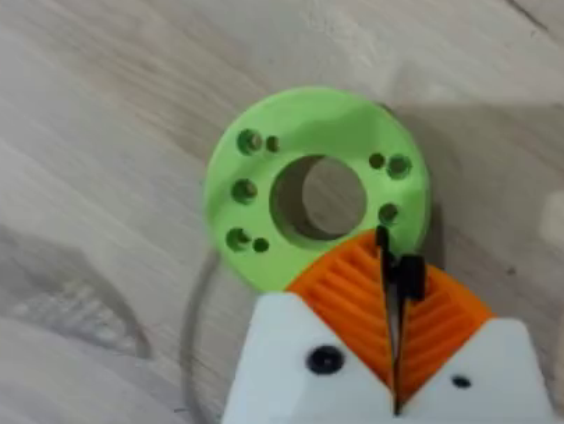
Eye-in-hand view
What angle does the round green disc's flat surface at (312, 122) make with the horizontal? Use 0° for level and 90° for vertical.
5°

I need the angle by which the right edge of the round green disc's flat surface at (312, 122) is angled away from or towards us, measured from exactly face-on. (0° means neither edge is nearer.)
Towards by 6°

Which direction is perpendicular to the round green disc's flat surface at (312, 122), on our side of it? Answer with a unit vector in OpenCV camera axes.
[-0.17, 0.17, -0.97]

